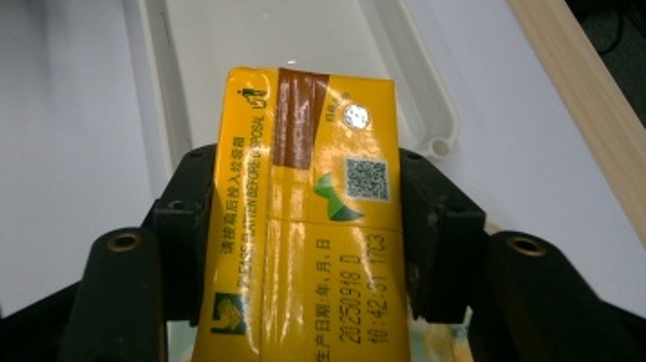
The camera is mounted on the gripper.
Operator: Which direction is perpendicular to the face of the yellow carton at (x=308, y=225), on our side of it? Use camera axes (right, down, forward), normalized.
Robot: x=0.15, y=-0.30, z=-0.94
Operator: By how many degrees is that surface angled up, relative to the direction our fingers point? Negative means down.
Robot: 41
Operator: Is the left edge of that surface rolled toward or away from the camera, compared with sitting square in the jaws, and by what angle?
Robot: 0 degrees
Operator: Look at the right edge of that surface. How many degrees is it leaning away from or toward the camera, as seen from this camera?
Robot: Away from the camera by 7 degrees
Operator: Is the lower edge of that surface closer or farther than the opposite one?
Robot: Closer
